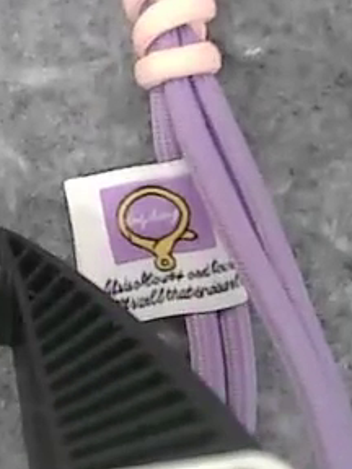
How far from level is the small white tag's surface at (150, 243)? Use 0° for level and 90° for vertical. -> 6 degrees
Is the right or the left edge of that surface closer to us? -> left
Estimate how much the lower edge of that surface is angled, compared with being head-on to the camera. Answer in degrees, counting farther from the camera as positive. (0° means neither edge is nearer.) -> 3
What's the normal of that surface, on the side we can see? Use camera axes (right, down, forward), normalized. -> (0.23, 0.04, -0.97)
